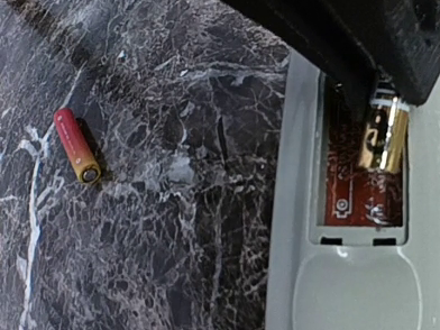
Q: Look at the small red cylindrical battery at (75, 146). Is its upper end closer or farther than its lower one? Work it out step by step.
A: Ends: upper (59, 109); lower (93, 183)
Axis, lower to upper (right, down, forward): (-0.55, -0.64, 0.54)
Result: farther
